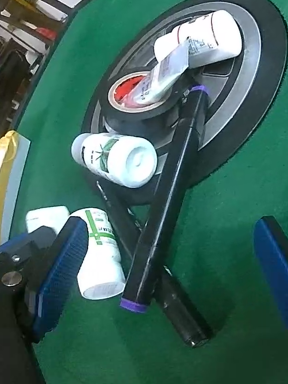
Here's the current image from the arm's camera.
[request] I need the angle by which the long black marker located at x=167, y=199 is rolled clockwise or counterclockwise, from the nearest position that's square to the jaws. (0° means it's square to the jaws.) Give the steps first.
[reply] Ends: upper x=202, y=85; lower x=131, y=311
Axis, lower to upper (right, down, forward): [0.31, -0.92, 0.25]
Fingers: [0.08, -0.40, 0.91]
Result: CW by 21 degrees
